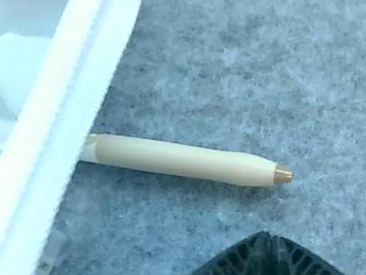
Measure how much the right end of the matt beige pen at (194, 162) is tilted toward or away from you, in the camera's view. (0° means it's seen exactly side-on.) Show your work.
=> Ends: right (292, 177); left (82, 146)
Axis, left to right (right, down, forward): (0.91, 0.13, -0.39)
Result: 22 deg toward
